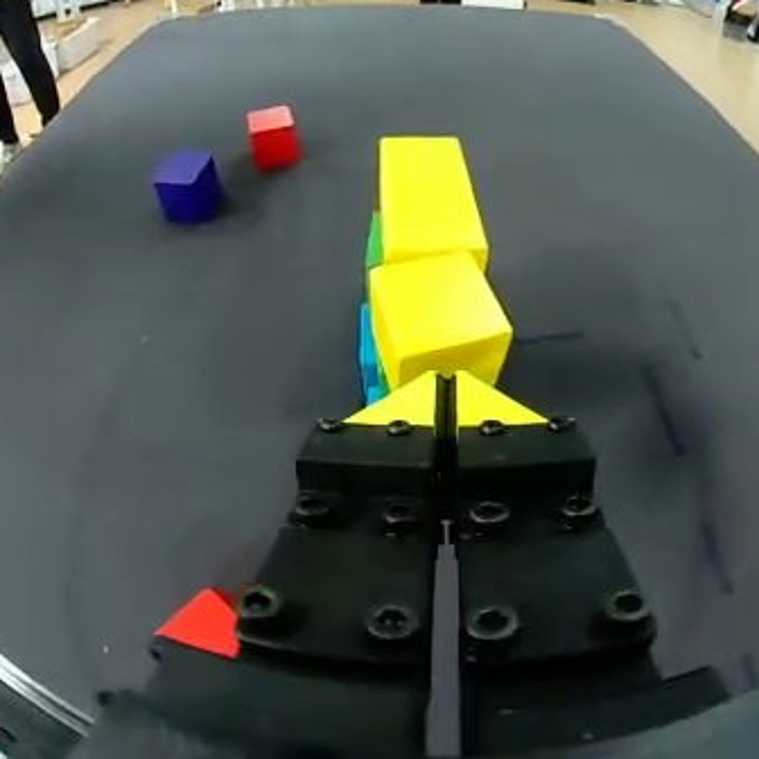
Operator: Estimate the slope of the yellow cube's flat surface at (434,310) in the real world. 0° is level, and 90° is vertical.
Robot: 10°
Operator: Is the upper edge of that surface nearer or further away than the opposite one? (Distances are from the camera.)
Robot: further away
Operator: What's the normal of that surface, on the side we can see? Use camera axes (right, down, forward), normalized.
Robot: [-0.03, -0.64, -0.77]
